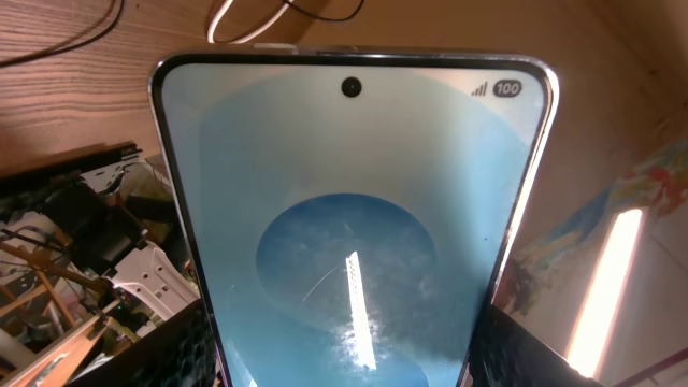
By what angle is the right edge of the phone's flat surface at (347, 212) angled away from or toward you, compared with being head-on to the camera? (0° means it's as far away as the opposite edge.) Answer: Toward me by 2°.
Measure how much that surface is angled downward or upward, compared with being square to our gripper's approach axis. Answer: 0°.
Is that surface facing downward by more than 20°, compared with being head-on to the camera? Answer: Yes.
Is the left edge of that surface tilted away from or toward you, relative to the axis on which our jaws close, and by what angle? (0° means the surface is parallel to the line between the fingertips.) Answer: Away from me by 2°.
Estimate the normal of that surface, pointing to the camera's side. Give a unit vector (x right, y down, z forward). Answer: [-0.04, 0.44, -0.90]
